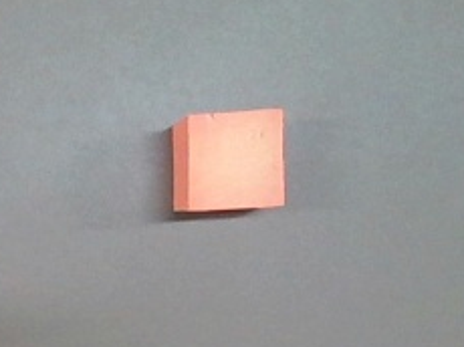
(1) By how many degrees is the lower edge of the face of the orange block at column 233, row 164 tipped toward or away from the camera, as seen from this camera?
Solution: Toward by 6 deg
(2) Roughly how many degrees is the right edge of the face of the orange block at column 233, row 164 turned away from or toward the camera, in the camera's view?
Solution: Away by 12 deg
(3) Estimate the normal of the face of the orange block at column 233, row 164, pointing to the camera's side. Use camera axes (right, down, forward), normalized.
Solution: (0.21, -0.09, -0.97)
